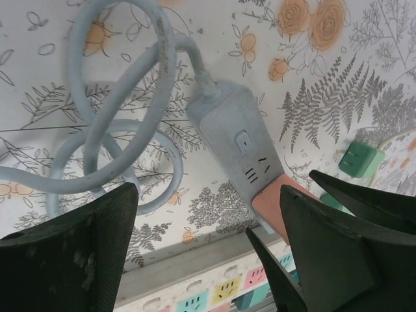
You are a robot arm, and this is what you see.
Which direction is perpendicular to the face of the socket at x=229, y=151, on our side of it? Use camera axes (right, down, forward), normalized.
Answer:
x=0.45, y=0.47, z=-0.76
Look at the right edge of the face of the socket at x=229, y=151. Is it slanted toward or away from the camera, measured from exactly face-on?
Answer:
away
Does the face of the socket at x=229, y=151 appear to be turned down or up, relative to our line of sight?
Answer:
down
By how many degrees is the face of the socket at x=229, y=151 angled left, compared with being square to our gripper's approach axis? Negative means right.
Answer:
-29
